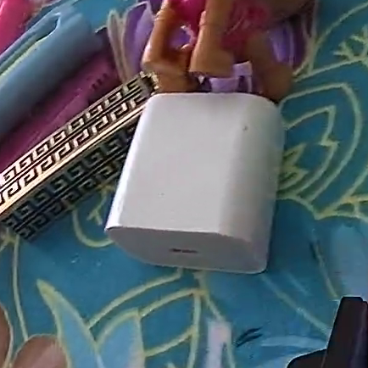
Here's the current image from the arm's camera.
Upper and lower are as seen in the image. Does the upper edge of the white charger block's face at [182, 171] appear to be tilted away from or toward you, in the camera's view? Away from me
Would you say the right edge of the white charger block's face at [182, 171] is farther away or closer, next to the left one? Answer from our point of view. Closer
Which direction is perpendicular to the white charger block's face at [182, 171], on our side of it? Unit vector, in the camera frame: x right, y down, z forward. (-0.35, -0.46, -0.82)
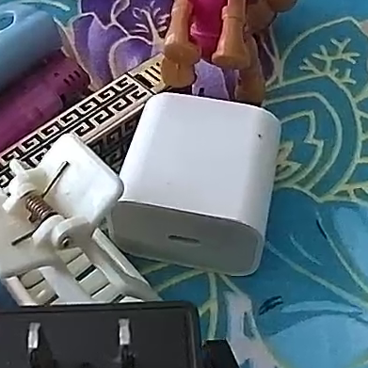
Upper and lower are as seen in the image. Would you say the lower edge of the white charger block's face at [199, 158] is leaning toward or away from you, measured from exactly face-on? Toward me
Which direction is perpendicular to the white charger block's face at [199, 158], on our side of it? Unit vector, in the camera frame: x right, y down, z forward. (-0.02, -0.60, -0.80)
